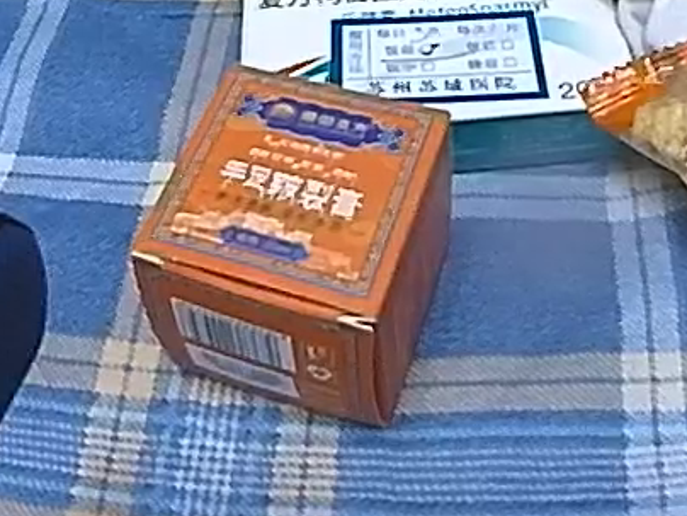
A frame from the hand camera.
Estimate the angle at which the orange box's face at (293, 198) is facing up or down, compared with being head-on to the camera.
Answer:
36 degrees up.
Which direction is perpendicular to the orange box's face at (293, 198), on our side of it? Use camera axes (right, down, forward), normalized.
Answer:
(-0.04, -0.54, -0.84)
